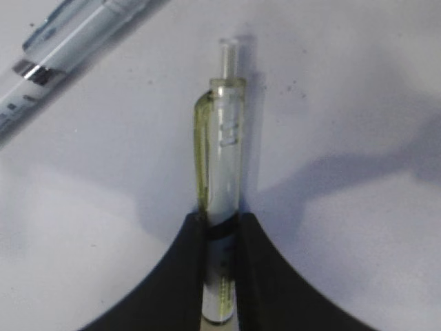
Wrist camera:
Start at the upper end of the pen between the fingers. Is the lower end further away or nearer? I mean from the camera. further away
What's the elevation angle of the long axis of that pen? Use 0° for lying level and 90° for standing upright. 6°
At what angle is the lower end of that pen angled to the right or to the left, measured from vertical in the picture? 2° left
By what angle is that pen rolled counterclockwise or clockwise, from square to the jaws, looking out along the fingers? 2° CW
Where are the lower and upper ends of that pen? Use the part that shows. (215, 323) and (224, 39)
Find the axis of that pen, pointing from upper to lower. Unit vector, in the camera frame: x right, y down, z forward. [-0.03, 0.97, 0.23]
